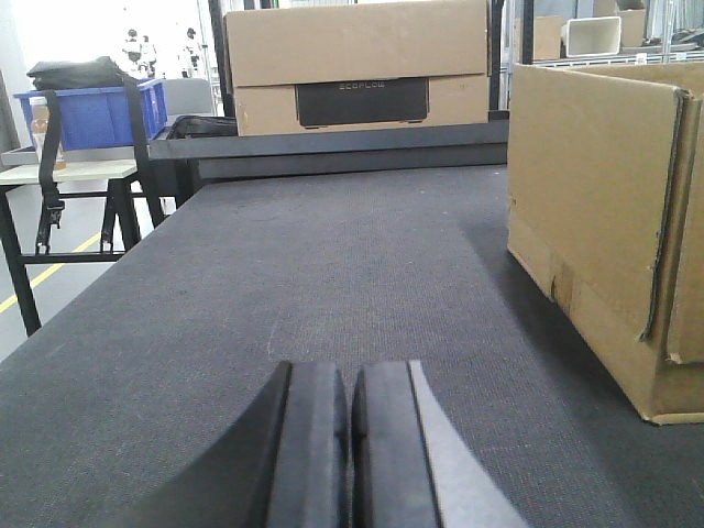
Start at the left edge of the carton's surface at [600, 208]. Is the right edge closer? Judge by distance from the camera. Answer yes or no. Yes.
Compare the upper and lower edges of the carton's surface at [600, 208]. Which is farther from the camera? The lower edge.
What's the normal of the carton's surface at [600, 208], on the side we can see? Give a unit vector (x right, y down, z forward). x=-1.00, y=0.10, z=0.02
